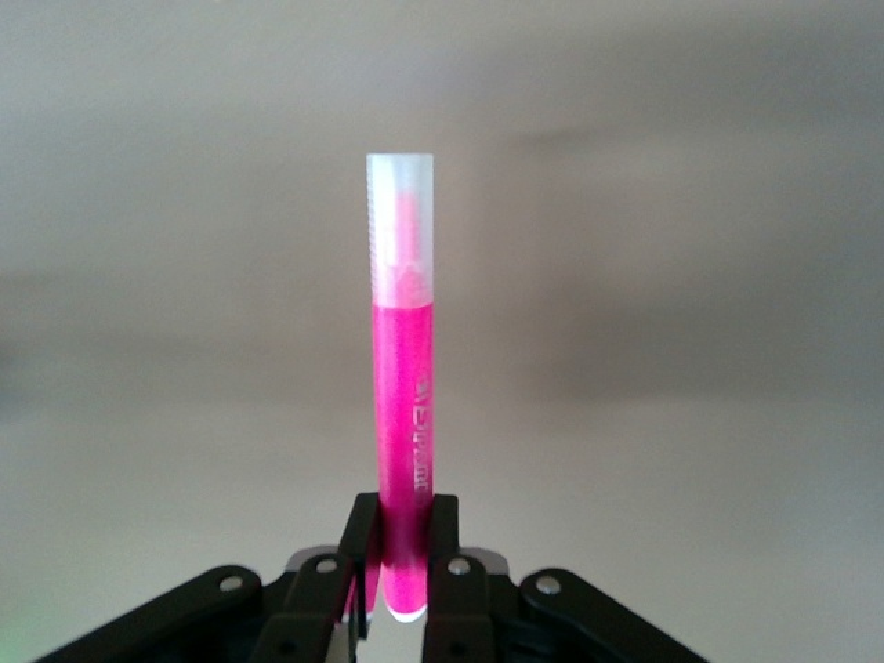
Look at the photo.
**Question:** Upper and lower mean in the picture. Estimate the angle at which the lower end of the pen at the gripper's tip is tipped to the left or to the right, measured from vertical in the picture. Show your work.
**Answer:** Ends: lower (407,621); upper (400,153)
Result: Right by 1°.

